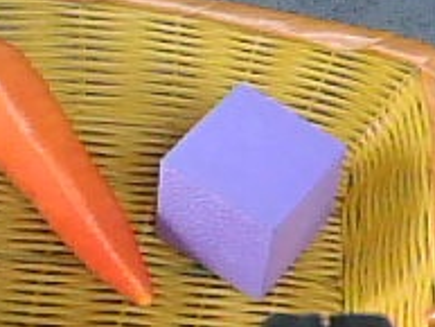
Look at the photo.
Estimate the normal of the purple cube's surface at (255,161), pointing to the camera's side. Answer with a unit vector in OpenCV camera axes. [0.10, -0.58, -0.80]
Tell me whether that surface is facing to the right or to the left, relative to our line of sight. right
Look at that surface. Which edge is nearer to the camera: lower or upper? lower
